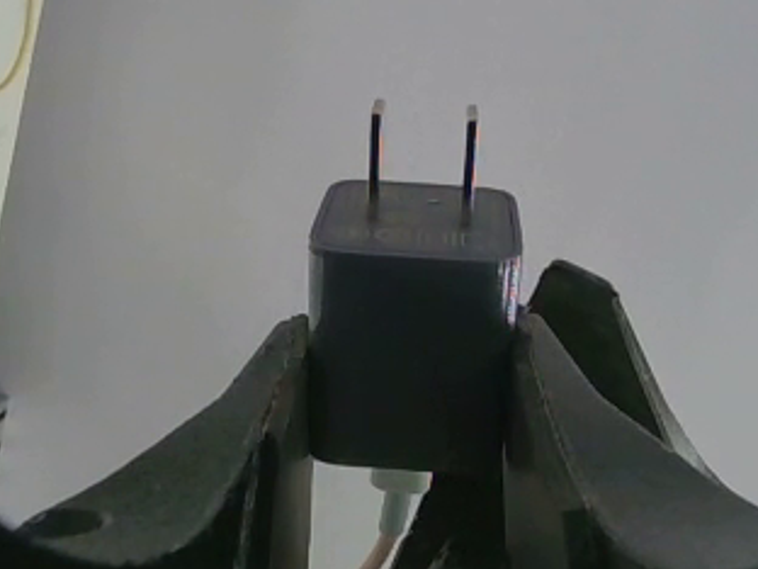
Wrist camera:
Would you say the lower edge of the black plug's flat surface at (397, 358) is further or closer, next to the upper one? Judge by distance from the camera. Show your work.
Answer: Normal (right, down, forward): x=-0.02, y=0.39, z=-0.92
Result: Further.
